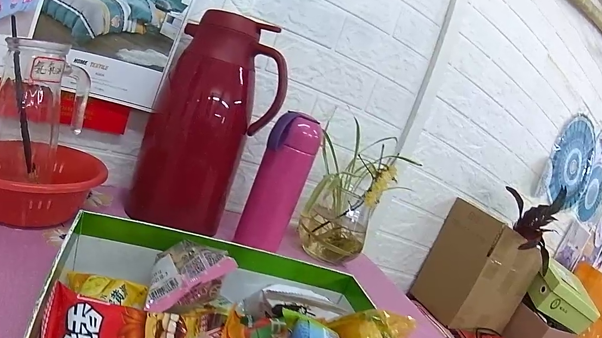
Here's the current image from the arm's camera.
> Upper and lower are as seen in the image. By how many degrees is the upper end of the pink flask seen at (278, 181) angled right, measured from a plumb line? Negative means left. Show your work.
Ends: upper (305, 114); lower (251, 248)
Axis, lower to upper (right, down, forward): [0.38, -0.91, -0.17]
Up: [0.37, -0.92, -0.16]
Result: 1
